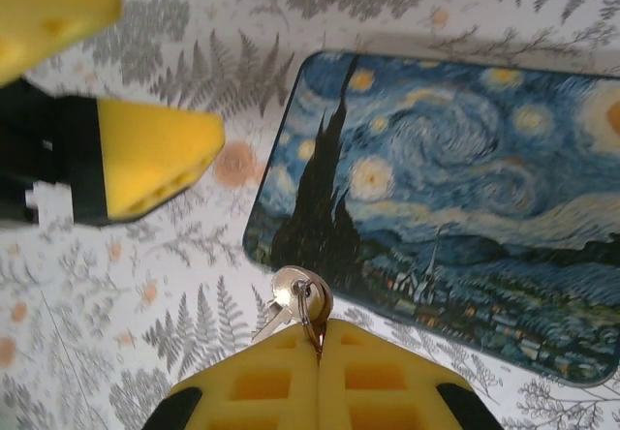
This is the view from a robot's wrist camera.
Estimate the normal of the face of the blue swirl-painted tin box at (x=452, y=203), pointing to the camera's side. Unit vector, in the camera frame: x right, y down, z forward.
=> x=-0.38, y=-0.17, z=-0.91
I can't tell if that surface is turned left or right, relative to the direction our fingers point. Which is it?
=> left
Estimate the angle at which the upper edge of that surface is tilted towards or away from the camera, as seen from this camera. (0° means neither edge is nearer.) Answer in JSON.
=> {"direction": "away", "degrees": 11}
